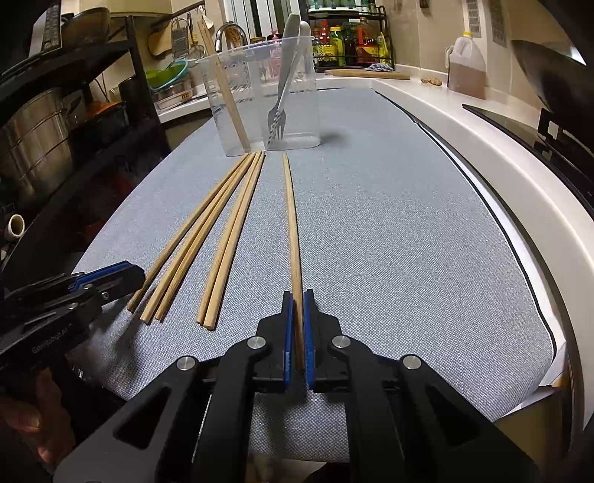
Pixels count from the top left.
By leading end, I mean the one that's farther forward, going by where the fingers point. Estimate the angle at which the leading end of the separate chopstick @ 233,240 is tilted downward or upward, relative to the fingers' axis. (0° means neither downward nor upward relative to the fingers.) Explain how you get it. Ends: upper 263,153; lower 208,329
Axis, lower to upper (right, down, forward): (0.03, -0.71, 0.71)
Fingers: (0.00, -0.25, 0.97)
Result: 31 degrees up
